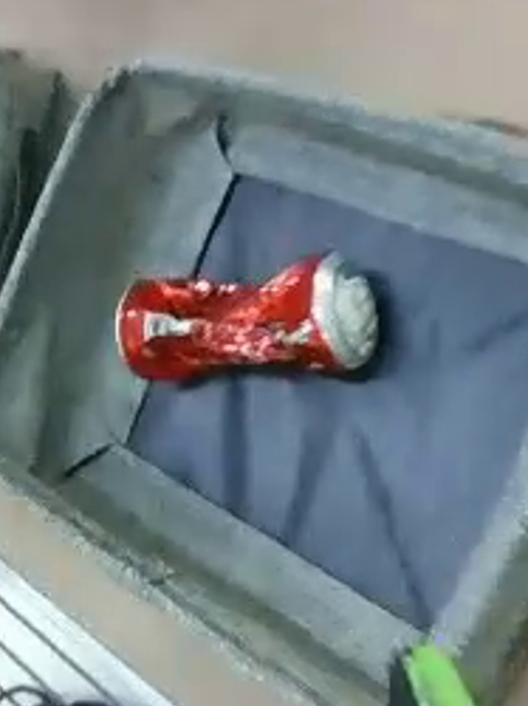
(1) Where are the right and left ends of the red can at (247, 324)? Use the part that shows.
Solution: (377, 314) and (117, 336)
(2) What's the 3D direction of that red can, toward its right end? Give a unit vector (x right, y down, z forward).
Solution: [0.84, -0.05, -0.53]
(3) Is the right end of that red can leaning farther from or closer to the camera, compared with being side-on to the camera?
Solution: closer to the camera
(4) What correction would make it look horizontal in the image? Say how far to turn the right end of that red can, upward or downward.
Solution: turn it downward by 5°
